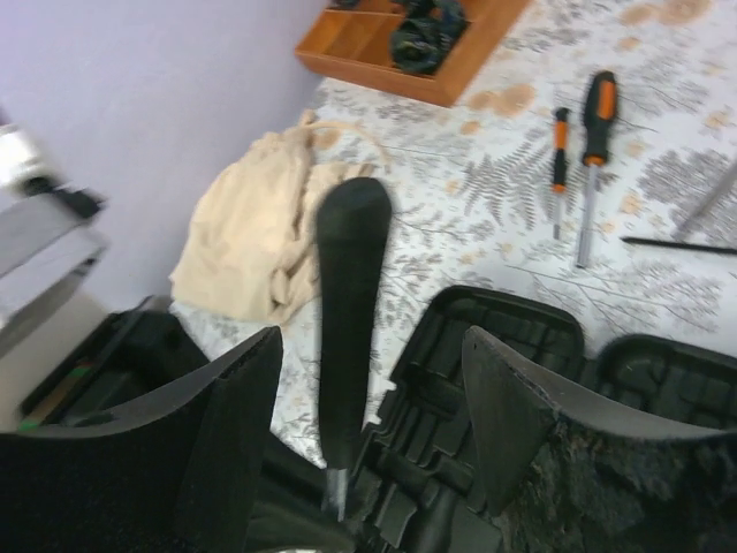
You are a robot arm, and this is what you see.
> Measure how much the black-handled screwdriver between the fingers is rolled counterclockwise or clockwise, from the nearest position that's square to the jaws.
5° clockwise.
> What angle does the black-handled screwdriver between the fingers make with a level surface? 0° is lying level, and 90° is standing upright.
46°.
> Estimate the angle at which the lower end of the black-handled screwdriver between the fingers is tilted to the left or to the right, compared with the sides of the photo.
3° to the left.
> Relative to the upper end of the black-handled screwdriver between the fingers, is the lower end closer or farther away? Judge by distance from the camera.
Farther away.
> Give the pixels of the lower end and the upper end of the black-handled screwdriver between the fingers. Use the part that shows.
[336, 520] and [356, 177]
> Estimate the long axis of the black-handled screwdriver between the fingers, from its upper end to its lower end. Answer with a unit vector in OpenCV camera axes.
[-0.07, 0.79, 0.61]
